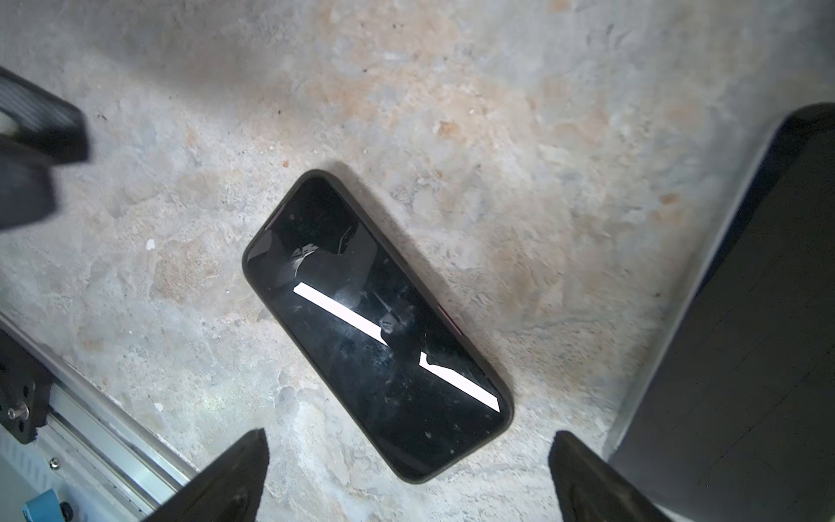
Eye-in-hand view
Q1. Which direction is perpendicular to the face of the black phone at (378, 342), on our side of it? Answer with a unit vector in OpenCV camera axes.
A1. [-0.23, 0.09, -0.97]

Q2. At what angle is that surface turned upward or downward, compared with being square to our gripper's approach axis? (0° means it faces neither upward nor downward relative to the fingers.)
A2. 17° upward.

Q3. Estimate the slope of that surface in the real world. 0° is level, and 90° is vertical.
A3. 1°.

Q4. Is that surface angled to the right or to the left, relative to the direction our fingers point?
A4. To the left.

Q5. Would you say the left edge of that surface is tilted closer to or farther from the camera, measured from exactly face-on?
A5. Farther from the camera.

